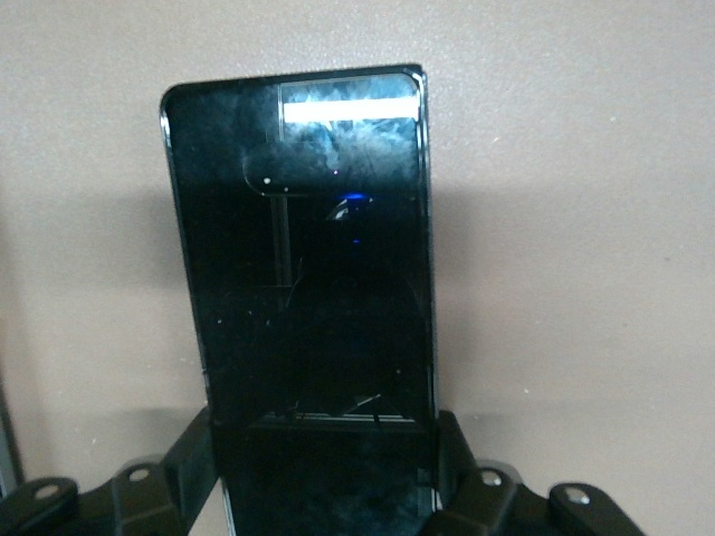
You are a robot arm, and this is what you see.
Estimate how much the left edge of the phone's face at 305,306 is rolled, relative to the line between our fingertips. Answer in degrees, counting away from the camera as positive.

4

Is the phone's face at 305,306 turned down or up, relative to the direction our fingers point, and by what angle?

Down by 7 degrees

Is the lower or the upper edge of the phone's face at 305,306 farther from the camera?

Lower

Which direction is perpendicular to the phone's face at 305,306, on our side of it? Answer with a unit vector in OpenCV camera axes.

[-0.07, 0.23, -0.97]

